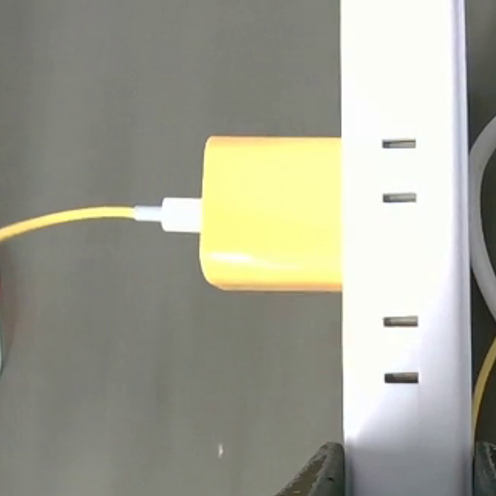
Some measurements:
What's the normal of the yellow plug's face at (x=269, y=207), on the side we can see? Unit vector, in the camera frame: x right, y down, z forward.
(-0.37, -0.19, -0.91)
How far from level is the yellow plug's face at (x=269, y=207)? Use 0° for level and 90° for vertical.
32 deg
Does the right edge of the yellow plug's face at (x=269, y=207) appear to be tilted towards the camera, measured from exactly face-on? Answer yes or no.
yes
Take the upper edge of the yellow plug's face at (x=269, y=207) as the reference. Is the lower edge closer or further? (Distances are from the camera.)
closer
